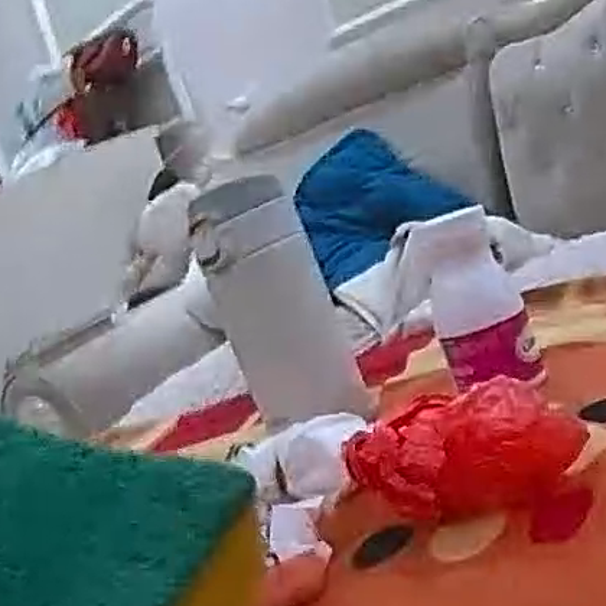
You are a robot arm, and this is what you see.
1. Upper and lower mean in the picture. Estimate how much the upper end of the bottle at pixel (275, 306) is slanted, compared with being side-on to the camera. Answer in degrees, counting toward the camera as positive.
6
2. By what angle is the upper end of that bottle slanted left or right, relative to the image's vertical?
20° left
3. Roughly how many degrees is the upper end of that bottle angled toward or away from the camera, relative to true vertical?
1° toward
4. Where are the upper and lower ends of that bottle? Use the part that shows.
(231, 180) and (323, 432)
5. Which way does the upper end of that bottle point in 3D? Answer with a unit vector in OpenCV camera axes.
x=-0.36, y=-0.93, z=-0.12
